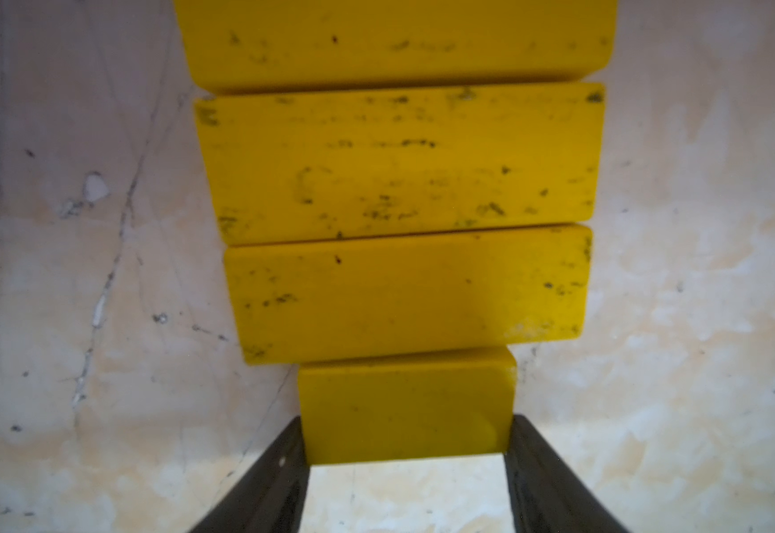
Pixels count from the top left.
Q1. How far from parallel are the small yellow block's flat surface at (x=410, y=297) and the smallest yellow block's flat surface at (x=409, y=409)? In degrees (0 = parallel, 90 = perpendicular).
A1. 0°

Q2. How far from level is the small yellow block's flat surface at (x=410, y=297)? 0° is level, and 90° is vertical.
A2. 1°

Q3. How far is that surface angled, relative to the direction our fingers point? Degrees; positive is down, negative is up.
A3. -12

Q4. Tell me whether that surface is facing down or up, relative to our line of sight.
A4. Down

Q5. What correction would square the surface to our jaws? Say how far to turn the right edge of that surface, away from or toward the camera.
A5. Turn it 5° toward the camera

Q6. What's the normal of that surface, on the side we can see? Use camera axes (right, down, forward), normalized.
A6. (0.03, 0.27, -0.96)

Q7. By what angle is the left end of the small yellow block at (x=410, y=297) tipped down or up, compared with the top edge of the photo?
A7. 6° down

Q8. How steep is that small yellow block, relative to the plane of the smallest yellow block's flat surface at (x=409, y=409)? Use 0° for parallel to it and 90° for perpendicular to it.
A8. 0°

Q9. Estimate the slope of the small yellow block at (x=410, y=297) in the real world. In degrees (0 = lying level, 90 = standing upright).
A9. 1°

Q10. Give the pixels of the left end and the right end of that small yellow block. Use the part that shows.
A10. (x=225, y=315) and (x=597, y=278)

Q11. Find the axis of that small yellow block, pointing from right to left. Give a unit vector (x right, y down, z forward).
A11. (-1.00, 0.09, 0.00)

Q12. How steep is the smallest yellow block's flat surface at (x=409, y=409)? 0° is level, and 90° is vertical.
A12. 1°

